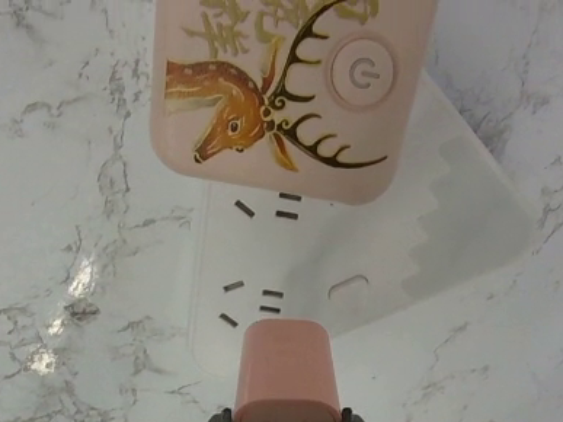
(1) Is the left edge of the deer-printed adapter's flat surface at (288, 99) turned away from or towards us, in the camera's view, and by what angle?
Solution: 1° towards.
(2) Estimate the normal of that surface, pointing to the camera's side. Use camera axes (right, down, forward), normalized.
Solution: [0.00, 0.27, -0.96]
